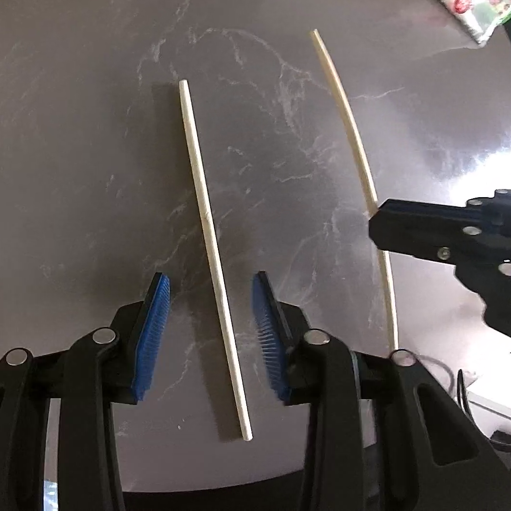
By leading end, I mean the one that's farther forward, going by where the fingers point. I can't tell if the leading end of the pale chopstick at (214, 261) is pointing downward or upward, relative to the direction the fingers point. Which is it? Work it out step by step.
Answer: Ends: upper (182, 80); lower (248, 440)
Axis, lower to upper (right, down, forward): x=-0.17, y=-0.98, z=-0.12
Fingers: x=-0.14, y=-0.42, z=0.90
Result: Upward
